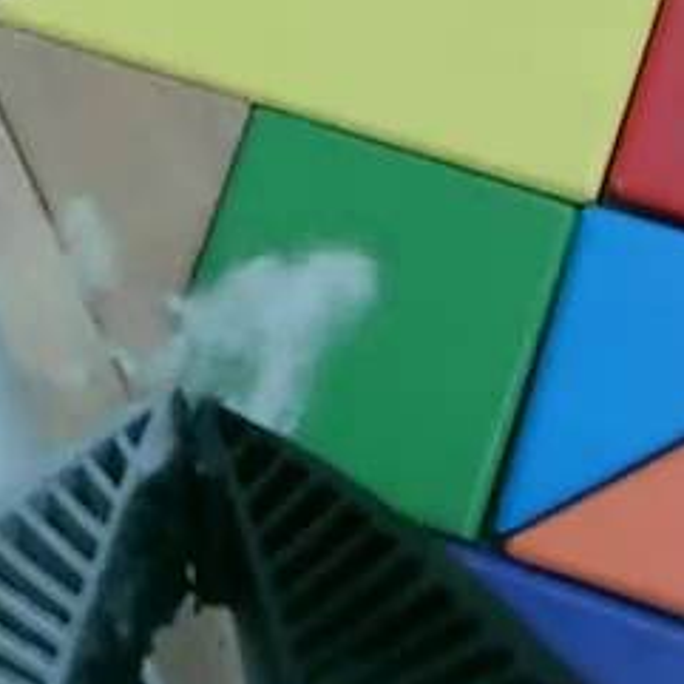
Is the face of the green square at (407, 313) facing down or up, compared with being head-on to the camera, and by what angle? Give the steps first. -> Normal (right, down, forward): [-0.10, -0.03, -0.99]
Result: Up by 3 degrees
